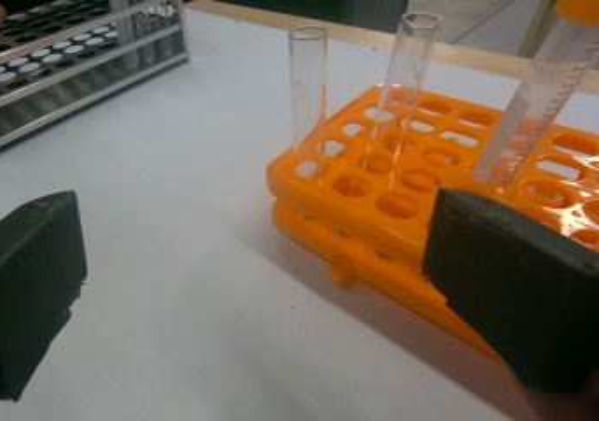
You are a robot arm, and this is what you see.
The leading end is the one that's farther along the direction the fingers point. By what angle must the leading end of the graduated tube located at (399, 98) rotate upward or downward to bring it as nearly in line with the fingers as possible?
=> turn it 59° upward
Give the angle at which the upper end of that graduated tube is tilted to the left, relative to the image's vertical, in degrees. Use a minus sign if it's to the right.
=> -16
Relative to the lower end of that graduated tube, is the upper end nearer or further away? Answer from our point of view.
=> nearer
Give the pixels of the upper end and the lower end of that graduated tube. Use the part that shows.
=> (423, 13) and (378, 173)
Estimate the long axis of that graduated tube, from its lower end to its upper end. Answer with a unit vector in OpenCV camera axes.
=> [0.05, -0.65, -0.76]
